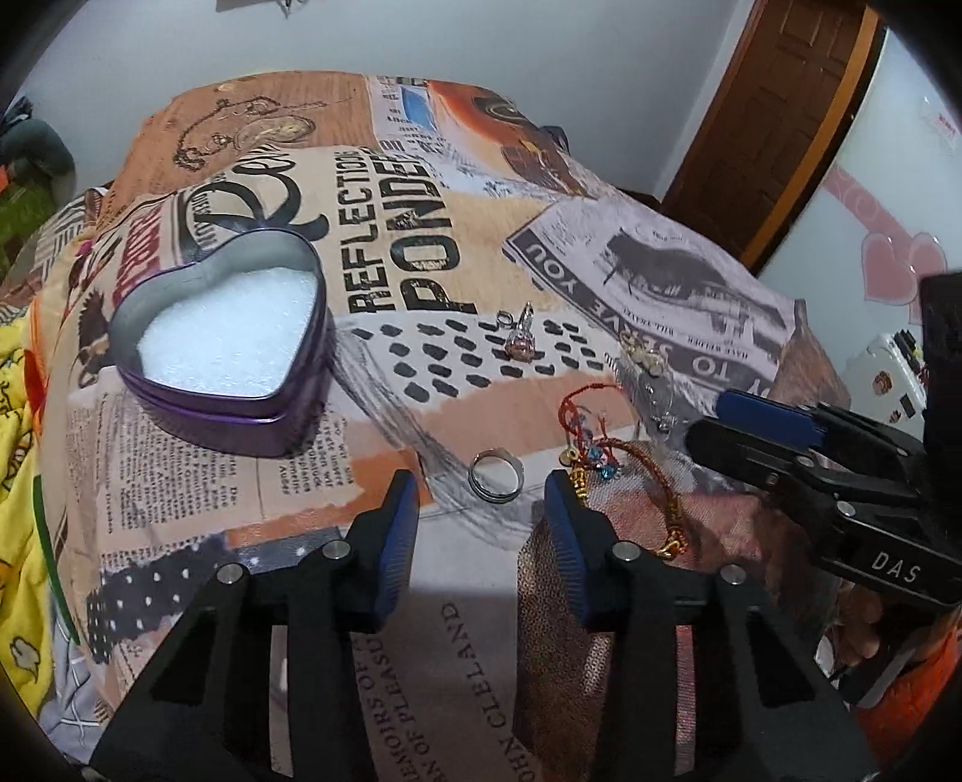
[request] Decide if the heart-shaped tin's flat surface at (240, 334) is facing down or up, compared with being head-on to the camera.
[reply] Up
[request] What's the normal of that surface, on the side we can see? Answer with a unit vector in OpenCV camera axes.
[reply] [0.20, -0.57, -0.80]
